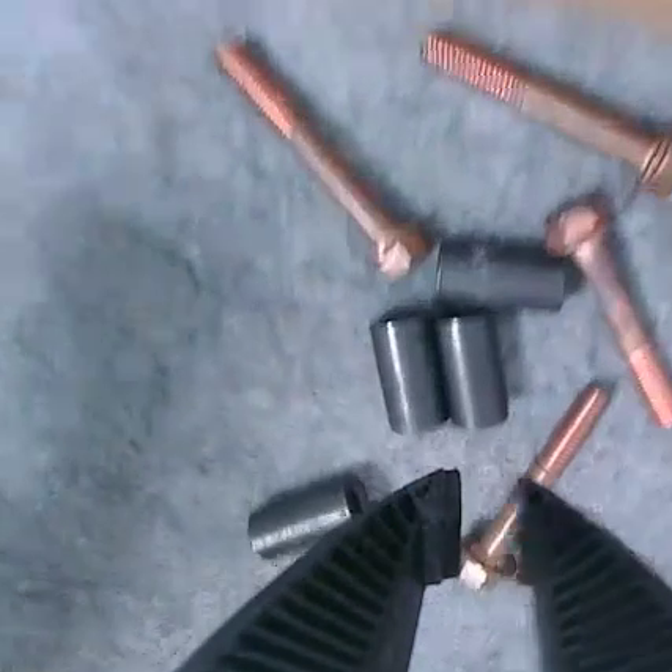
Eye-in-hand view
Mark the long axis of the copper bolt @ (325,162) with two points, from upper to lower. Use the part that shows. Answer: (223,43) and (414,265)
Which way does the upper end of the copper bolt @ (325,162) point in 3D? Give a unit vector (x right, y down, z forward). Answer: x=-0.65, y=-0.75, z=0.06
